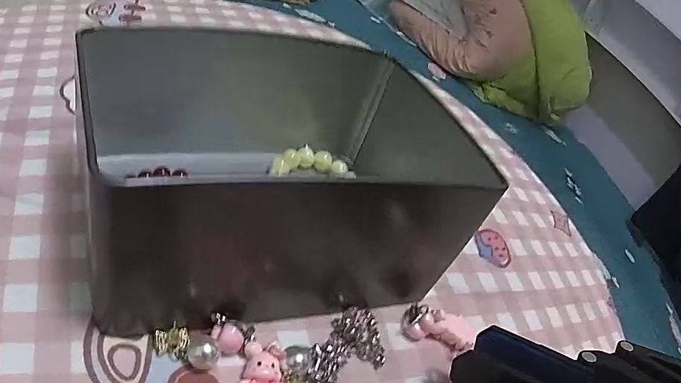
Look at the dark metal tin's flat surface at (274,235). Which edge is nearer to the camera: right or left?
Left.
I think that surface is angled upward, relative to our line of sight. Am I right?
Nope.
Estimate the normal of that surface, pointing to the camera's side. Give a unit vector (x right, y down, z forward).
(0.41, 0.68, -0.61)
